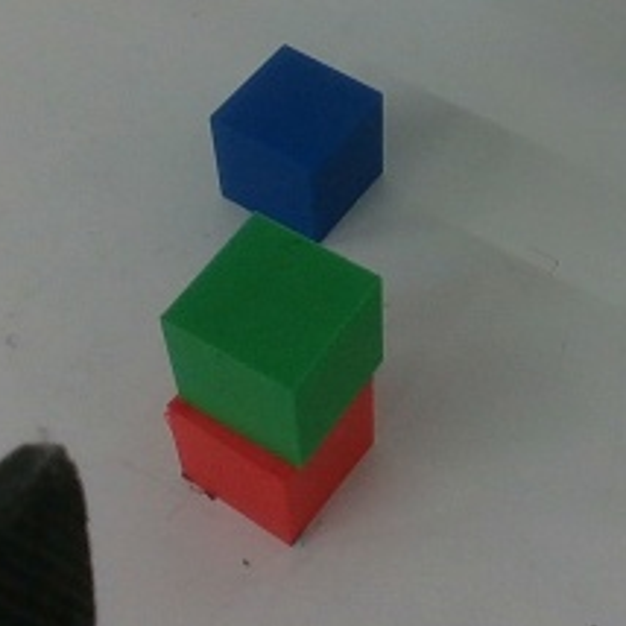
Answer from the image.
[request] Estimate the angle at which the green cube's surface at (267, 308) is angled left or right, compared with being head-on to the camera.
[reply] 3° left
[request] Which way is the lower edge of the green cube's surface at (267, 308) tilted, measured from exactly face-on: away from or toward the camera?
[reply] toward
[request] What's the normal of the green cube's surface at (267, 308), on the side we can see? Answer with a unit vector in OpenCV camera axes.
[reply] x=-0.02, y=-0.53, z=-0.85
